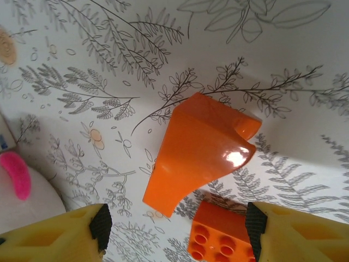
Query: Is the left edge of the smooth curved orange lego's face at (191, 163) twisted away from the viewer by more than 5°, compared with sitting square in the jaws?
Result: yes
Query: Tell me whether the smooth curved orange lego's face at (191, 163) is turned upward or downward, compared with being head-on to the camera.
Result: downward
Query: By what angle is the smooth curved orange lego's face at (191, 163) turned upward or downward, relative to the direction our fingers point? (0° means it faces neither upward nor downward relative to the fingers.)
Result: upward by 2°
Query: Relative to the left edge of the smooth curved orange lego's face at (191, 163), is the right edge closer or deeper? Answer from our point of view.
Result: closer
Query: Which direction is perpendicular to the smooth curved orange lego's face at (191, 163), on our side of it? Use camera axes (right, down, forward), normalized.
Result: x=-0.41, y=0.37, z=-0.84
